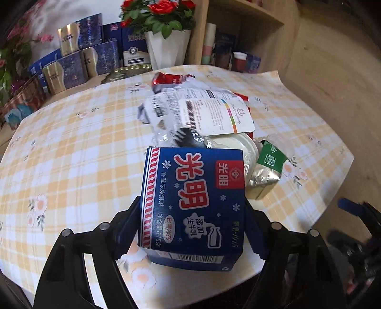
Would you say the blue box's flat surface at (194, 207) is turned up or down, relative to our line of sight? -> Up
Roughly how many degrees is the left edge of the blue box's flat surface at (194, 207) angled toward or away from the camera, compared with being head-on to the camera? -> Away by 4°
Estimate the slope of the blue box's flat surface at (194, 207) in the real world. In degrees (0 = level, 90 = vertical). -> 14°
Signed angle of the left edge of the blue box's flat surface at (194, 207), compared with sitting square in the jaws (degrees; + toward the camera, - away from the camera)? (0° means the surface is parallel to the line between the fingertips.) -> -7
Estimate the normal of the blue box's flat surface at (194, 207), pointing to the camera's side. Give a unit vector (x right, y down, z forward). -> [-0.10, -0.52, -0.85]
